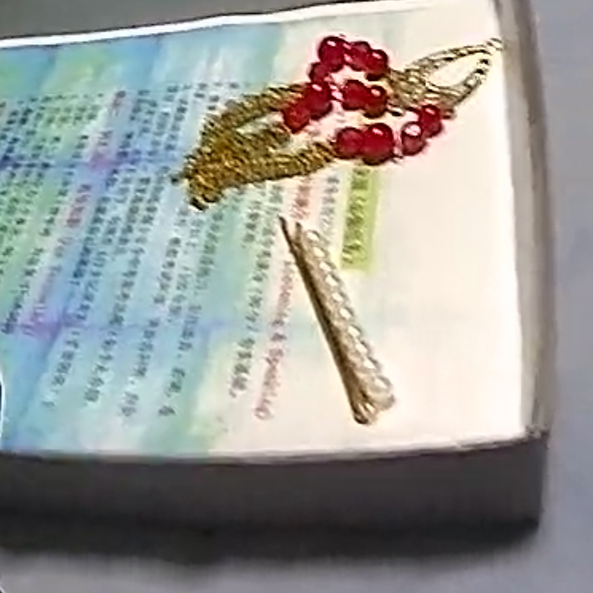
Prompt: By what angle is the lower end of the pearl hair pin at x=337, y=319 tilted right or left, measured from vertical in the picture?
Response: 24° right

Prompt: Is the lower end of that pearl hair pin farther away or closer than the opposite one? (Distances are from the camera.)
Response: closer

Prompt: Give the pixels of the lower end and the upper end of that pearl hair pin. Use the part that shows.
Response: x=382, y=421 and x=293, y=217

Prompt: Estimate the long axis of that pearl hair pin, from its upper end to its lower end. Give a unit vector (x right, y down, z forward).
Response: [0.28, 0.72, -0.64]

